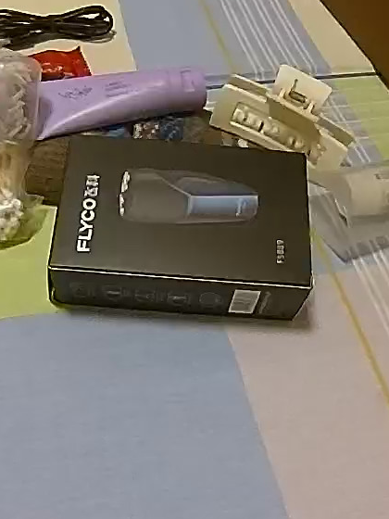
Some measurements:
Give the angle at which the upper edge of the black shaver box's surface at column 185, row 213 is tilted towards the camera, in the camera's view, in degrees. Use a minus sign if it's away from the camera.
-29
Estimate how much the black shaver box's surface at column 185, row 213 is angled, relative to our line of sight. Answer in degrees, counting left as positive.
-4
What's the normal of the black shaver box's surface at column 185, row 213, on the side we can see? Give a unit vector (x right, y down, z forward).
x=0.07, y=-0.43, z=-0.90
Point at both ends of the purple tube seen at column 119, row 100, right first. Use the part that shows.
column 207, row 86 and column 32, row 115
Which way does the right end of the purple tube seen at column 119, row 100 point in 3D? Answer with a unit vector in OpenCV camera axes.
x=0.97, y=-0.18, z=0.13
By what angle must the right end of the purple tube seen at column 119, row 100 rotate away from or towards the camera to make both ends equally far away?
turn it 4 deg towards the camera
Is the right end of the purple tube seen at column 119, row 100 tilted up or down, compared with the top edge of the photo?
up
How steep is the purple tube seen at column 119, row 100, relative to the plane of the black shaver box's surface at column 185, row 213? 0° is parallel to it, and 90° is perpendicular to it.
2 deg
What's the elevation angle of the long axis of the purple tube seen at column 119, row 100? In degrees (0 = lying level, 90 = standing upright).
5 deg
